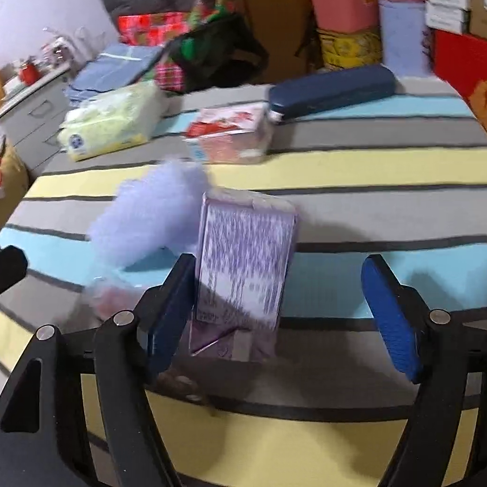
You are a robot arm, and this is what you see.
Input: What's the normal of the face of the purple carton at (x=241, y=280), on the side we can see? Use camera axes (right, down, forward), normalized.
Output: (-0.06, 0.21, -0.98)
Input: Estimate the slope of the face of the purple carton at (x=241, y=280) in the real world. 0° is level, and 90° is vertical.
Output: 48 deg
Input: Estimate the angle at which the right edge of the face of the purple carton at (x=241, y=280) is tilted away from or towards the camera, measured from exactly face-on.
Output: 4 deg towards the camera
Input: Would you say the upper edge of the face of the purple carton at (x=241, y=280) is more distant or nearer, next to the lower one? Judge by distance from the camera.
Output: Nearer
